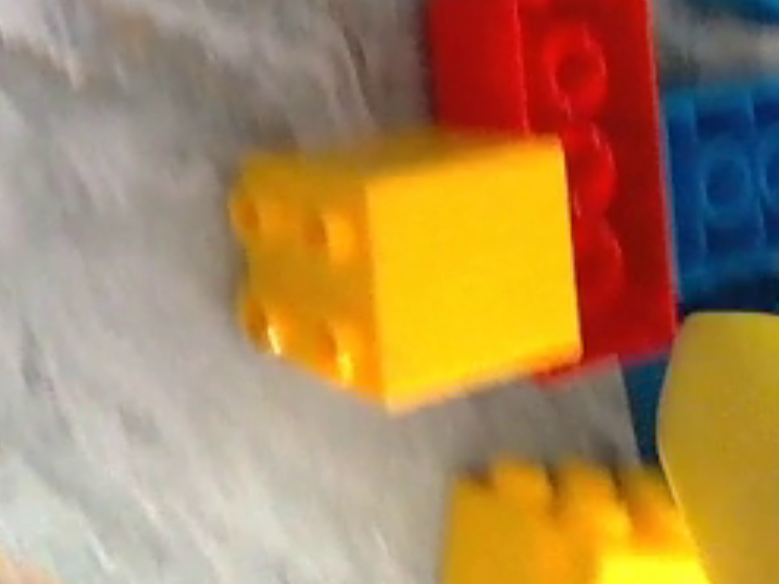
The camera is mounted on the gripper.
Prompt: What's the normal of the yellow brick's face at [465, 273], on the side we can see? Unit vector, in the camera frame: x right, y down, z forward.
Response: x=0.63, y=0.15, z=-0.76

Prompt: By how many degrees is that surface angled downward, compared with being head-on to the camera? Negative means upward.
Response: 10

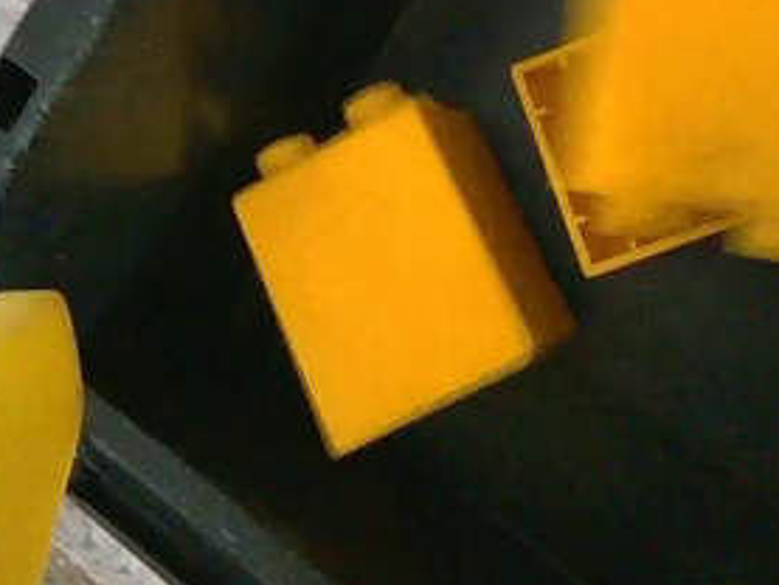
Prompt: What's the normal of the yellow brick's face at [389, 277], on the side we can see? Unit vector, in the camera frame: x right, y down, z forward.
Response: x=-0.33, y=0.03, z=-0.94

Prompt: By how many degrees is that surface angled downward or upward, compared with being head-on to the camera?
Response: Down by 1 degree

